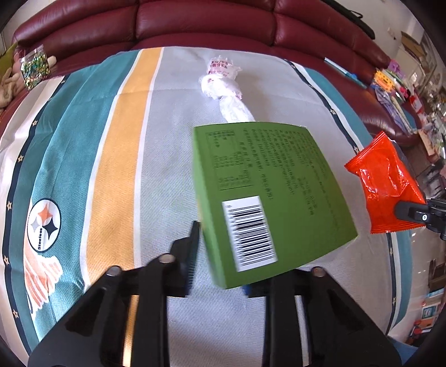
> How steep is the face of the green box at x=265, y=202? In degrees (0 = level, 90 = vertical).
3 degrees
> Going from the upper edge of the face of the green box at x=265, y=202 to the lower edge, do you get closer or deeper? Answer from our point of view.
closer
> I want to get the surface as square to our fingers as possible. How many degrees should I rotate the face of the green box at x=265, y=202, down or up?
turn it 42 degrees down
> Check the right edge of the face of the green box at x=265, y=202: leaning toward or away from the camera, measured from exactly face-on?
away
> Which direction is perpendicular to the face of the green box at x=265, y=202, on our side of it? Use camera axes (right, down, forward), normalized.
x=0.11, y=-0.45, z=-0.89
